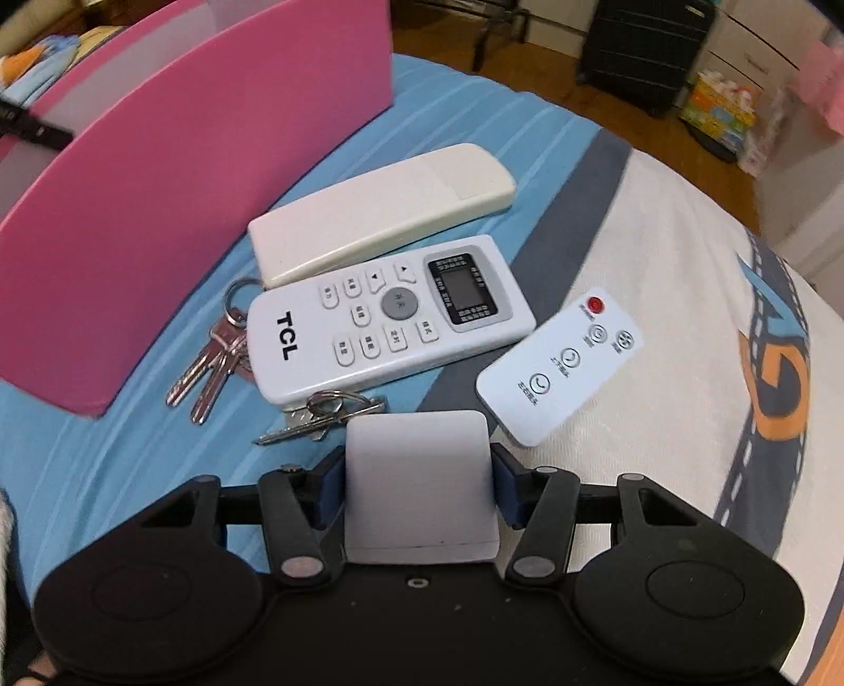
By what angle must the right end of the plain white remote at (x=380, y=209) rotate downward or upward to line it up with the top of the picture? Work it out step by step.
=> Ends: right (x=510, y=167); left (x=255, y=264)
Result: turn it downward by 21°
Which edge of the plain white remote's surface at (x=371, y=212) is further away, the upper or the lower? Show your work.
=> Normal (right, down, forward): (-0.01, -0.43, -0.90)
Result: the upper edge
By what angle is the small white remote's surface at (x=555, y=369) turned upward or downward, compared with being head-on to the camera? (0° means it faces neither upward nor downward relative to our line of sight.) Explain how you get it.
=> Normal (right, down, forward): (0.03, -0.42, -0.91)
Result: upward by 22°
